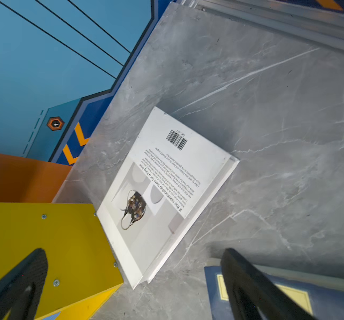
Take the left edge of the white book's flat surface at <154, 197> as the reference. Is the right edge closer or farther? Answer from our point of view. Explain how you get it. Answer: Normal (right, down, forward): [-0.53, -0.17, -0.83]
Result: closer
